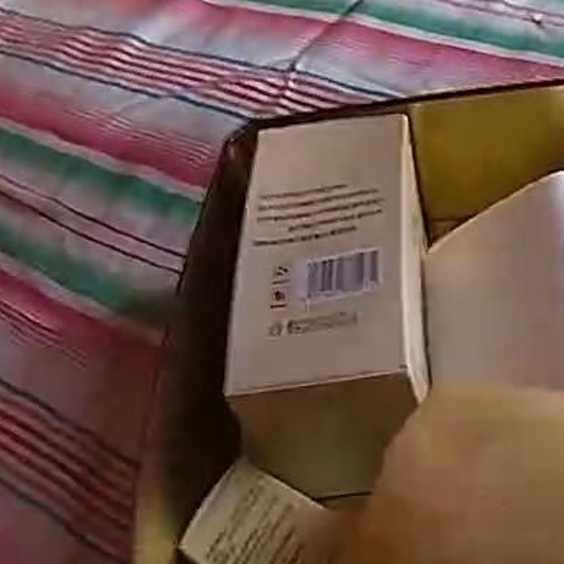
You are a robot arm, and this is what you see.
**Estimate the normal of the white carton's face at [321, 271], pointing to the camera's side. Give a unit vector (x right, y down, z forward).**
[-0.30, -0.65, -0.70]

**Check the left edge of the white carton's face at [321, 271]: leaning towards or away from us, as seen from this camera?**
Away from us.

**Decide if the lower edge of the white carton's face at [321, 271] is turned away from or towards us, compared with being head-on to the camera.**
Towards us.

